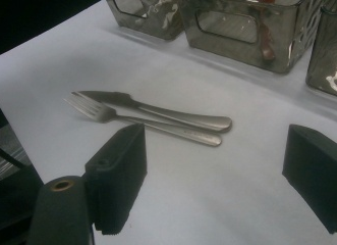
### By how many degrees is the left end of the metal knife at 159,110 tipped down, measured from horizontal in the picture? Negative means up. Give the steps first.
Ends: left 79,89; right 230,130
Result: -15

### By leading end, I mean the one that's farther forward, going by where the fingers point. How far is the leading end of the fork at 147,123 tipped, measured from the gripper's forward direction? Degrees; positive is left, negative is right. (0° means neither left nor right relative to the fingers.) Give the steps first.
Ends: left 63,103; right 221,141
Axis, right to left (right, down, forward): [-0.85, -0.19, 0.50]
Fingers: [0.11, -0.31, 0.95]
Result: 64

